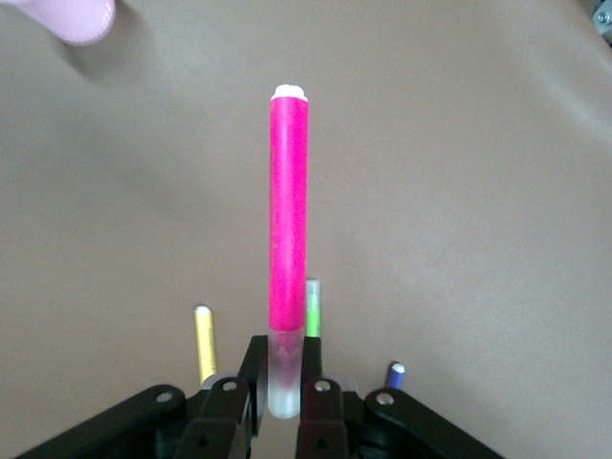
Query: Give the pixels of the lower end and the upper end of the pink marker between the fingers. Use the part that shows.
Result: (284,418) and (290,85)
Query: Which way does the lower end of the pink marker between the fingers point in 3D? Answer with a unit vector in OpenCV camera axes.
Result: [-0.03, 0.98, 0.18]
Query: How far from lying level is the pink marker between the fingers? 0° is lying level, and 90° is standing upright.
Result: 5 deg
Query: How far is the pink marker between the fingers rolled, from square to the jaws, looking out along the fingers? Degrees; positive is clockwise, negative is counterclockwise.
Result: 3
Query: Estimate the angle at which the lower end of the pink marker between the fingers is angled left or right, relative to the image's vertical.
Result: 1 deg left
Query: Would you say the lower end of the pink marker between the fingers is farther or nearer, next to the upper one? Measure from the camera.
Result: Farther
